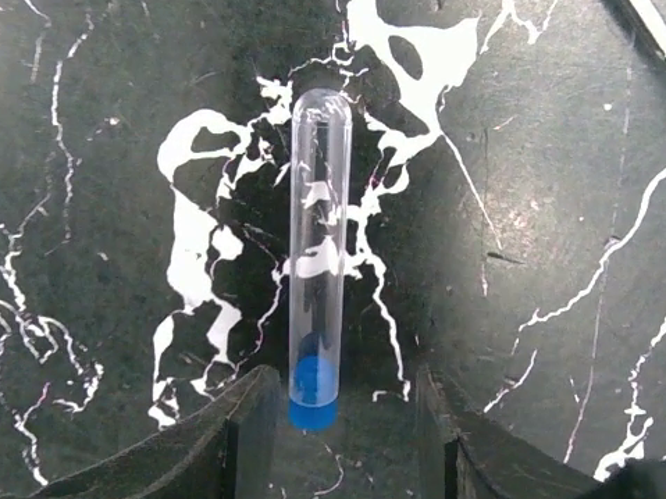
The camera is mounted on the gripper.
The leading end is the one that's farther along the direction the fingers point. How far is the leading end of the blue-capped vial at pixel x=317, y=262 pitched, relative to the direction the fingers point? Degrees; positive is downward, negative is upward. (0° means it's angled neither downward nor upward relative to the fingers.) -66
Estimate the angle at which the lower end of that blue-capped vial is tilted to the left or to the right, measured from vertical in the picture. 2 degrees to the left
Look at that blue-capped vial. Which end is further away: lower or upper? the lower end
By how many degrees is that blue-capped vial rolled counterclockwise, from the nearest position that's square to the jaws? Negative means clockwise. -4
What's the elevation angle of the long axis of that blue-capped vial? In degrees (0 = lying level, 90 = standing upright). 4 degrees
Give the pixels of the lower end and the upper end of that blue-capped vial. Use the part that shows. x=311, y=428 and x=322, y=89
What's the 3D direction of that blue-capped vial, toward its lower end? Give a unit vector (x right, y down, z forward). [-0.04, 0.94, 0.35]
